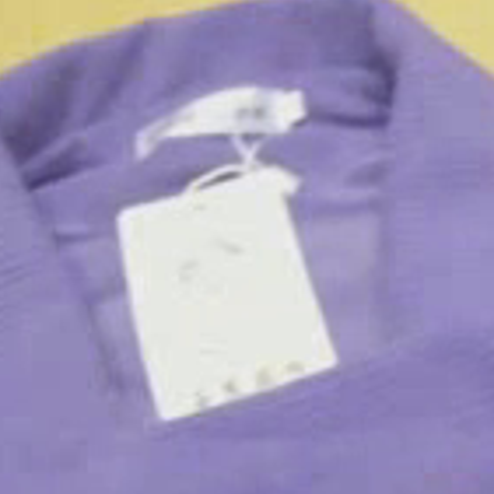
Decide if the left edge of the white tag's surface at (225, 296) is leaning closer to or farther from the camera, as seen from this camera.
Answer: farther
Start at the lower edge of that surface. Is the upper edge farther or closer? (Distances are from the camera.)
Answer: farther
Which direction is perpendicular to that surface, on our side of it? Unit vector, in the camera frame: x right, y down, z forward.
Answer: (-0.16, -0.62, -0.77)
